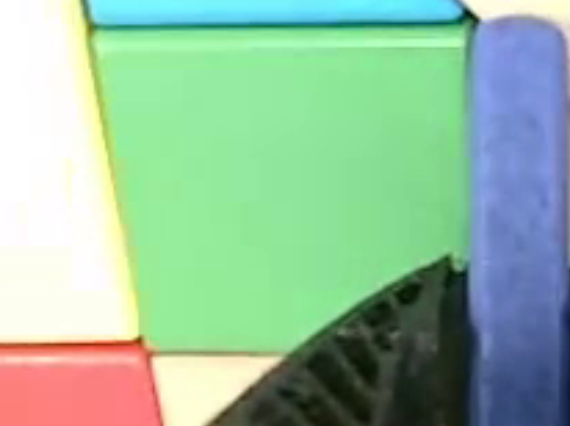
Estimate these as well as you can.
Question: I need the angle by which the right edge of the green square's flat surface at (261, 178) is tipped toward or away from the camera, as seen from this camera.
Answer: toward the camera by 13 degrees

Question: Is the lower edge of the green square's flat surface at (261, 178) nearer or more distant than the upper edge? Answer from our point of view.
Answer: more distant

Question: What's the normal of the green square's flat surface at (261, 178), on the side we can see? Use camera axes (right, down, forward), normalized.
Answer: (-0.18, 0.45, -0.87)

